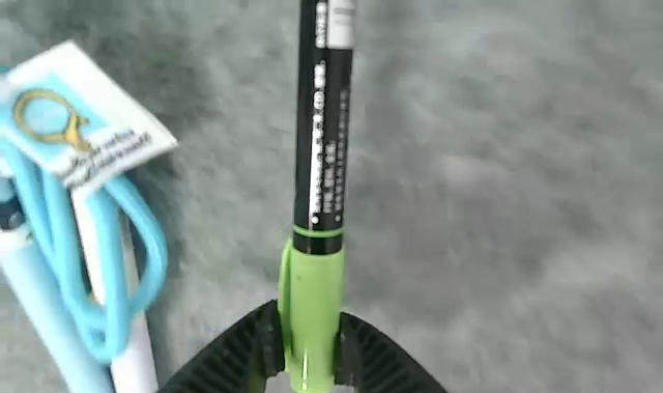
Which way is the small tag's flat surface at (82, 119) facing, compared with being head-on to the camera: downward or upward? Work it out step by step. Normal (right, down, forward): x=0.18, y=0.39, z=-0.90
Result: Down.
